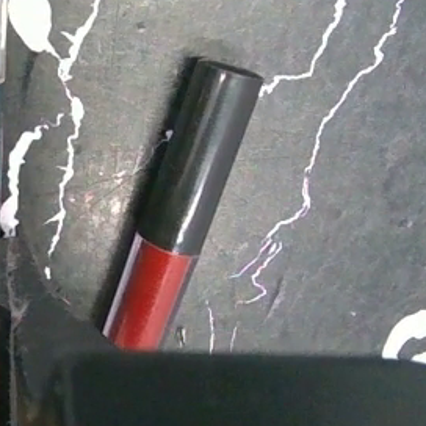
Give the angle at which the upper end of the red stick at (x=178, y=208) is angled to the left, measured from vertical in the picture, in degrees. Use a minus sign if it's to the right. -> -19
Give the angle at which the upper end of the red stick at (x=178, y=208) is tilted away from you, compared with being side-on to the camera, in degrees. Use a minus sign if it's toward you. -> -18
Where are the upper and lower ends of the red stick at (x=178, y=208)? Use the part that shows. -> (x=228, y=65) and (x=129, y=349)
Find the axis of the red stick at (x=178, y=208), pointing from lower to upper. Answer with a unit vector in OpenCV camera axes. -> (0.33, -0.90, -0.29)
